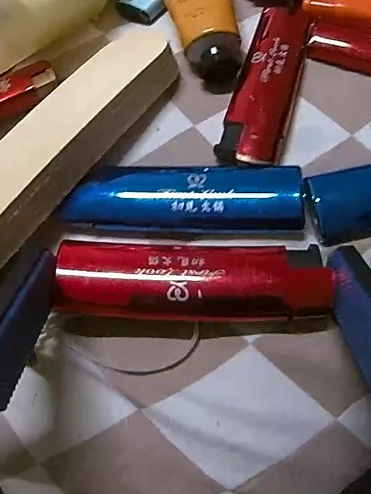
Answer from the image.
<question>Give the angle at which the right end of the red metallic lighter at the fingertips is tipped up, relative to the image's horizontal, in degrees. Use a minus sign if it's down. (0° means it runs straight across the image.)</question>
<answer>-2</answer>
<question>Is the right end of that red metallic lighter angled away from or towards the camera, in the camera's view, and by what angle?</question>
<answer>towards by 3°</answer>
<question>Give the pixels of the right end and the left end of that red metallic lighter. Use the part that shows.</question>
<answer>[334, 283] and [53, 275]</answer>
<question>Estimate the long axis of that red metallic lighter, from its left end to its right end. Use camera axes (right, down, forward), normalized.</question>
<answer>[1.00, 0.03, -0.08]</answer>
